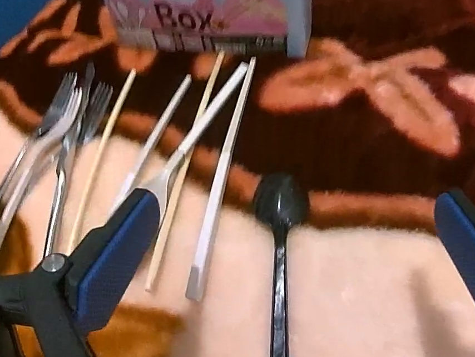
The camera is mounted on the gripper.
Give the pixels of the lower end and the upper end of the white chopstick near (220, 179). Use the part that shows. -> (192, 300) and (253, 57)
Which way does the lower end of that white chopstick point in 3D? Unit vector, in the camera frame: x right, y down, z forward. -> (-0.19, 0.85, -0.49)
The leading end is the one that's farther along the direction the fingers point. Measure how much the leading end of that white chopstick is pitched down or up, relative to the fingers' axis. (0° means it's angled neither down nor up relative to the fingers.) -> Up by 30 degrees
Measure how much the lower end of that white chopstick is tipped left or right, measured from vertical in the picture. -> Left by 14 degrees
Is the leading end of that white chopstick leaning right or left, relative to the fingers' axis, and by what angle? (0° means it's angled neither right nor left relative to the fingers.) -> Right by 6 degrees
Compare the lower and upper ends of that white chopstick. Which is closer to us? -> The lower end
